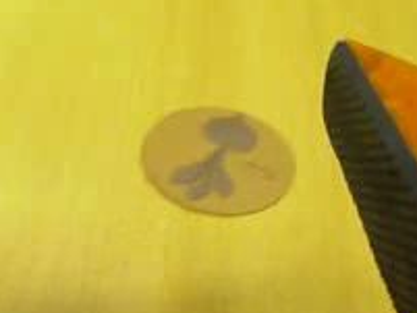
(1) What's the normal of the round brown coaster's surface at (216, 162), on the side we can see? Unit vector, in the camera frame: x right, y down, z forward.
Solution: (0.27, -0.53, -0.80)
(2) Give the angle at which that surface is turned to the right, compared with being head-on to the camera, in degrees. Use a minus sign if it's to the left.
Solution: 19
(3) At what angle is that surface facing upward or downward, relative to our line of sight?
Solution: 33 degrees up
